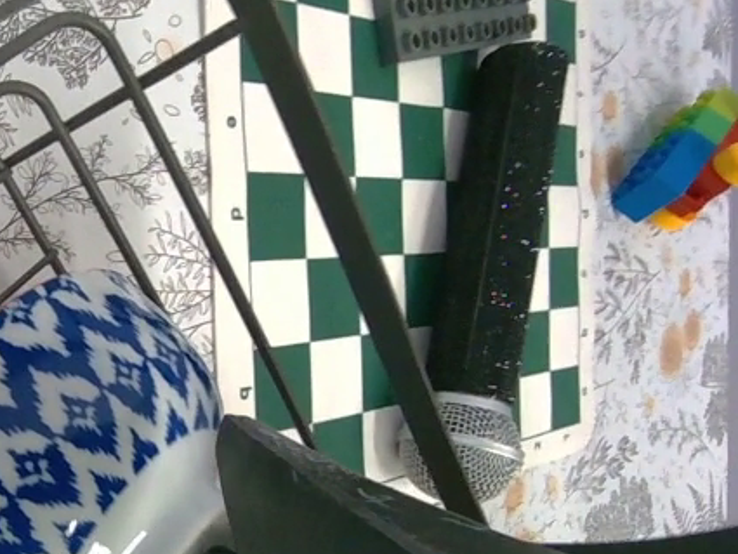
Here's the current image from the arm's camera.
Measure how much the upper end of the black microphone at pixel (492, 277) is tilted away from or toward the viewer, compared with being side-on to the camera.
Away from the viewer by 23°
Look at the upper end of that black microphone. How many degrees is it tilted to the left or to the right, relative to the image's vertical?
To the right by 8°
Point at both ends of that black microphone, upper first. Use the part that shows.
(523, 42) and (462, 496)
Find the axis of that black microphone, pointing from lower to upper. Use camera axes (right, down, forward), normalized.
[0.13, -0.92, 0.36]
